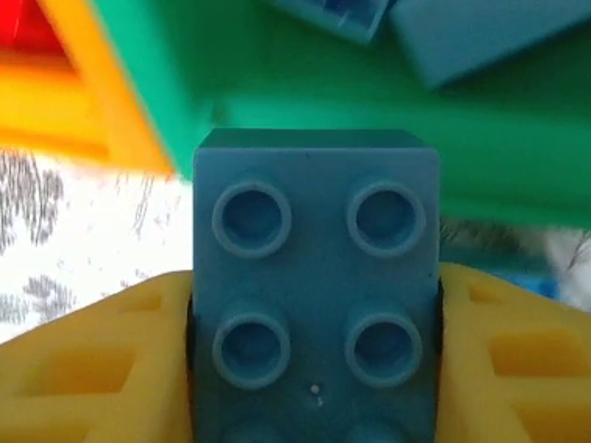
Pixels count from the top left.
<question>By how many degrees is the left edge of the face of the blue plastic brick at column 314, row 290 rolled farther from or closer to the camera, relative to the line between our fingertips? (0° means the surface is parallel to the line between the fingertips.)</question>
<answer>0 degrees.</answer>
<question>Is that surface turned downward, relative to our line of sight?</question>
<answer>Yes.</answer>
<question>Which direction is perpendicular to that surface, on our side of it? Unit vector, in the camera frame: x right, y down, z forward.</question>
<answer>x=-0.02, y=0.23, z=-0.97</answer>
